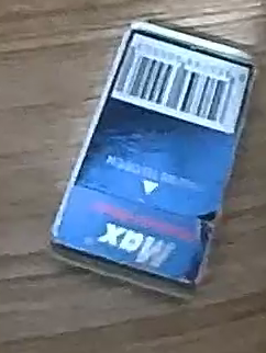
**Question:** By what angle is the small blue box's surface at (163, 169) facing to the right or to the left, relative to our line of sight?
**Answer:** 6 deg to the right.

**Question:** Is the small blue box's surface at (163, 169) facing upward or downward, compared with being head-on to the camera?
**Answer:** Upward.

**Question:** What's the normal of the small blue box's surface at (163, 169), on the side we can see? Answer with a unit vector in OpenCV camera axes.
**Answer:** (0.06, -0.28, -0.96)

